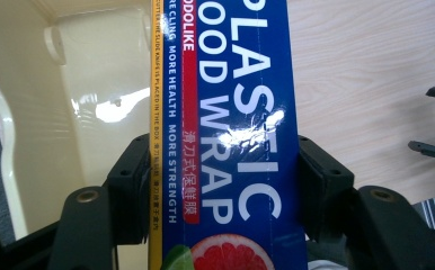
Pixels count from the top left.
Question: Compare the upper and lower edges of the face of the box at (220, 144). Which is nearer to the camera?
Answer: Lower

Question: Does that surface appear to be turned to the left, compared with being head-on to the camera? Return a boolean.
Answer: False

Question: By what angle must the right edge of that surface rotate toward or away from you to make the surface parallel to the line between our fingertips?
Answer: Turn it toward me by 4°

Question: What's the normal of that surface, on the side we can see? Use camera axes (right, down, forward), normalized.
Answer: x=0.15, y=-0.19, z=-0.97

